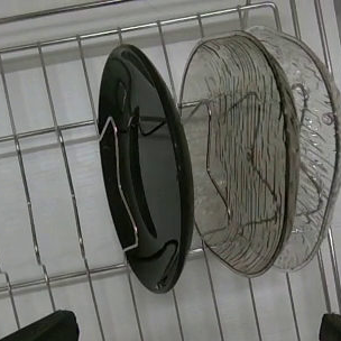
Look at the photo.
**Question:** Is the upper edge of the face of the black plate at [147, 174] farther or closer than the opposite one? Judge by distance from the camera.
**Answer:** closer

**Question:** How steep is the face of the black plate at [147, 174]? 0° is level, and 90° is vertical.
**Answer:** 66 deg

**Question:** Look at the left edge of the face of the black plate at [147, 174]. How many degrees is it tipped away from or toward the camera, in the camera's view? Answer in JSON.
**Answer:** {"direction": "away", "degrees": 68}

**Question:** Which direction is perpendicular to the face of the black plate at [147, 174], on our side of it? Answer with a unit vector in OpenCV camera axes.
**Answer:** x=-0.90, y=0.12, z=-0.41

